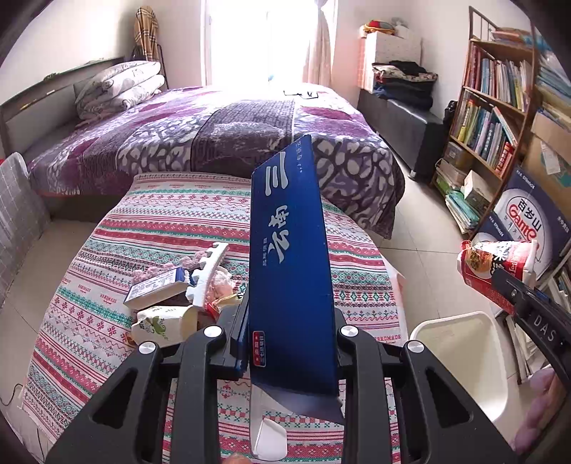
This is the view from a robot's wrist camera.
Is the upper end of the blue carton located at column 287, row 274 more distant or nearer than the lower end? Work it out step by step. Ends: upper column 279, row 136; lower column 294, row 410
Axis, lower to upper (right, down, forward): x=-0.05, y=-0.91, z=0.40
Result: more distant
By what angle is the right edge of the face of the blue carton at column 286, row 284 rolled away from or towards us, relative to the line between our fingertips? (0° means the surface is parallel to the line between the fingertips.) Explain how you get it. Normal (right, down, forward): x=-0.54, y=-0.31, z=-0.78
Line between the fingertips: x=1.00, y=0.01, z=0.03
Result: towards us by 35°
